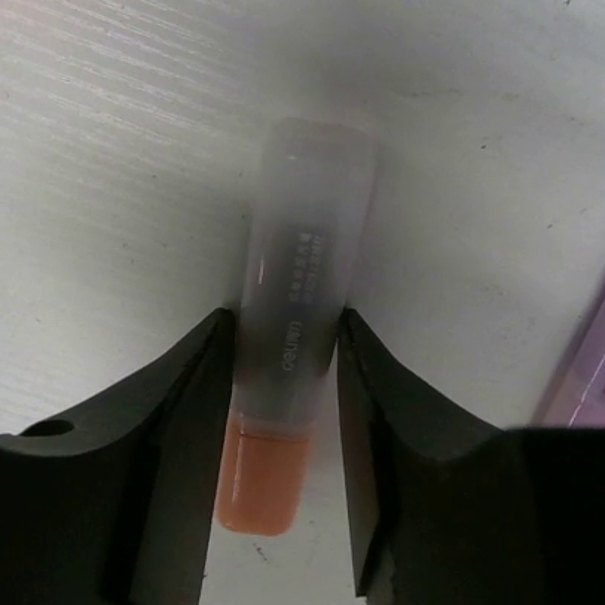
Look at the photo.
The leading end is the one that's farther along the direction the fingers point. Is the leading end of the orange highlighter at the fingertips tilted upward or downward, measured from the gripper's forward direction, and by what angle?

up by 62°

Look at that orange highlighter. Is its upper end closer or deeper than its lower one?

closer

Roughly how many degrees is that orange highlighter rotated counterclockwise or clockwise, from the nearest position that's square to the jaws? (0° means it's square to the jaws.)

CW by 11°

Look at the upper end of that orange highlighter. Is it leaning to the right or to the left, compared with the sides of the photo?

right

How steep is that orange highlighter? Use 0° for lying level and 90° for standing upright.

7°

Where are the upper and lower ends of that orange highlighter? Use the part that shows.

(326, 123) and (249, 532)

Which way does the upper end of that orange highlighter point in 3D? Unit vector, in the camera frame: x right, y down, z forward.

(0.17, -0.88, -0.45)

